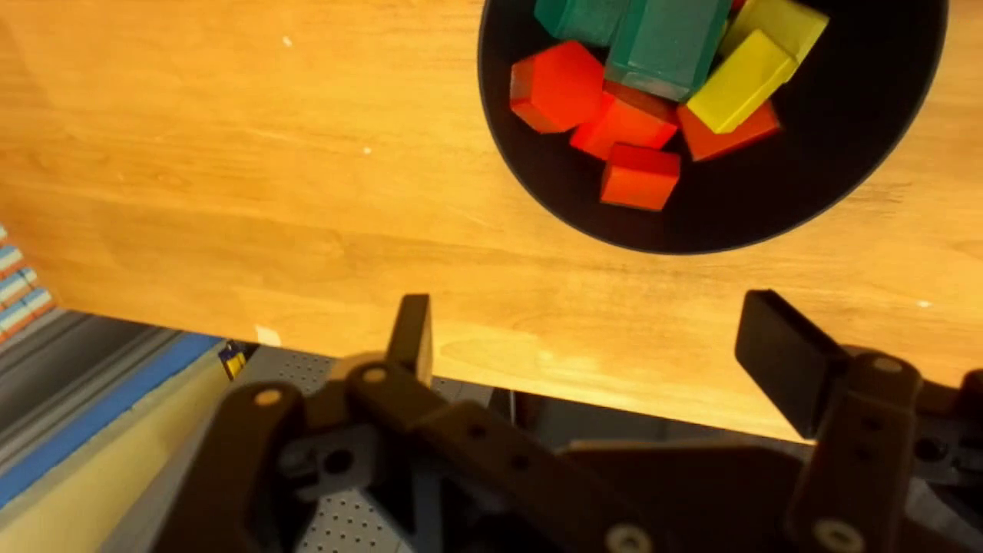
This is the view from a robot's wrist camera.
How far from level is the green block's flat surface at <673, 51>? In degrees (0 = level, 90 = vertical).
17 degrees
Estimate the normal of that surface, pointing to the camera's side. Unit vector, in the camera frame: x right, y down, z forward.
[-0.13, 0.41, -0.90]
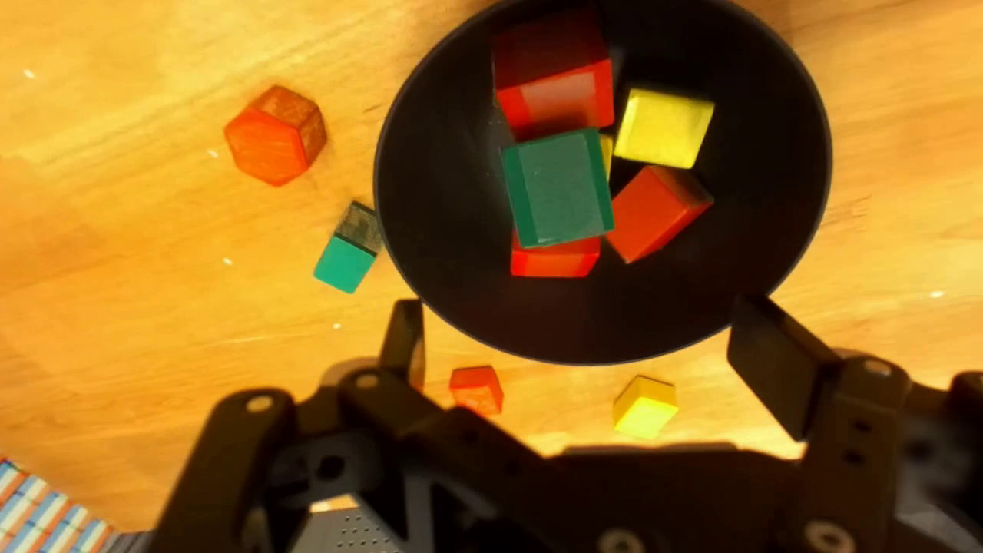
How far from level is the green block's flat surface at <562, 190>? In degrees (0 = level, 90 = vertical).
25 degrees
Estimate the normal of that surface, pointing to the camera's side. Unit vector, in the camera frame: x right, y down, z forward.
[-0.19, 0.23, -0.95]
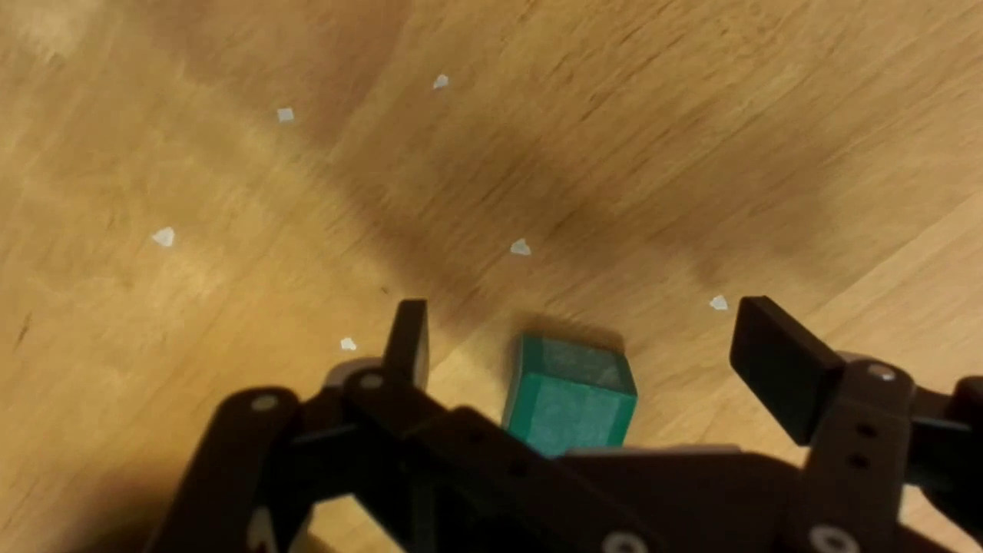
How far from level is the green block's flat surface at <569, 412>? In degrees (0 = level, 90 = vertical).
3 degrees
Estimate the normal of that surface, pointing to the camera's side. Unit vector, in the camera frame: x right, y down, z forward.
[-0.03, 0.29, -0.96]
